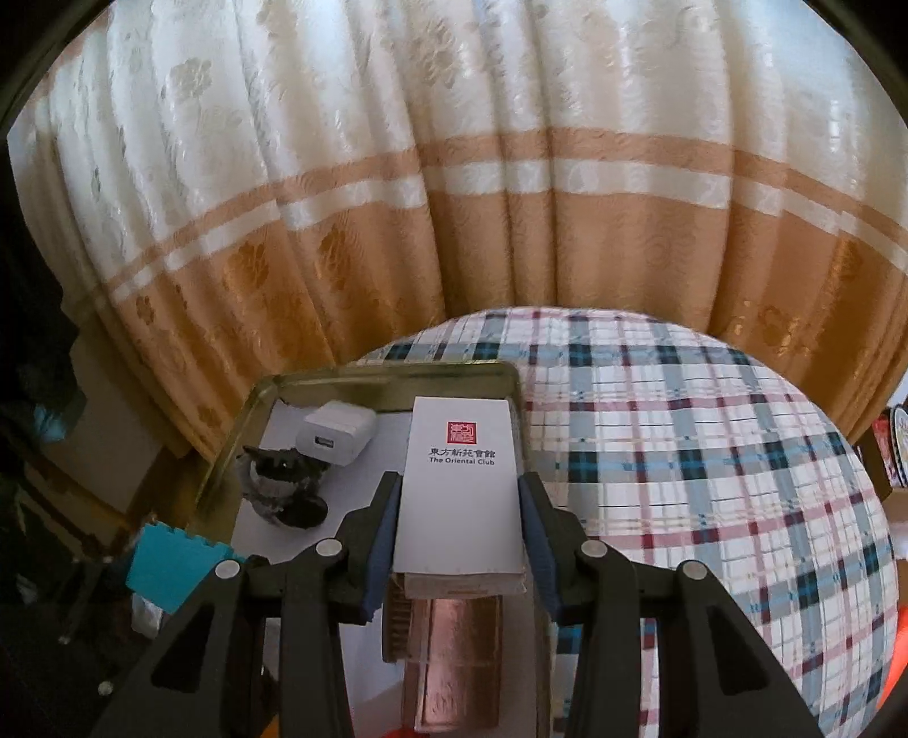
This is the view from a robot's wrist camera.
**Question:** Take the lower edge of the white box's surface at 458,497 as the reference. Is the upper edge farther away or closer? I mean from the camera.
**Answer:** farther away

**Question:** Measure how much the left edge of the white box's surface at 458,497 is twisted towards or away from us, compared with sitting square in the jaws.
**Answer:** towards us by 1 degree

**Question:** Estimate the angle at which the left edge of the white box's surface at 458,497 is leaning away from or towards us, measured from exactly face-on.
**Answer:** towards us by 2 degrees

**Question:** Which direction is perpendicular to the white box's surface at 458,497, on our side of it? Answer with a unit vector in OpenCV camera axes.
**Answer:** x=0.02, y=-0.77, z=-0.64

